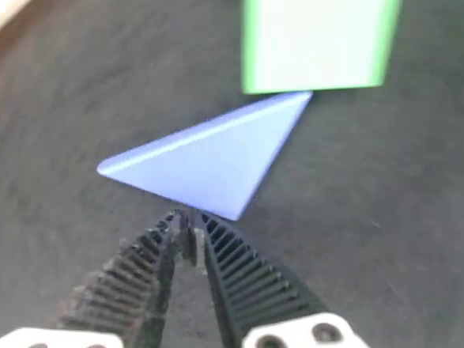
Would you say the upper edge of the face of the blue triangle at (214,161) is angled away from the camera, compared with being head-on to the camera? No.
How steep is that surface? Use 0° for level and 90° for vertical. 2 degrees.
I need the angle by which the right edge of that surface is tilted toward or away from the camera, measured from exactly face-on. 3 degrees away.
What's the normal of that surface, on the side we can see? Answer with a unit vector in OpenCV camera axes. x=0.10, y=0.44, z=-0.89
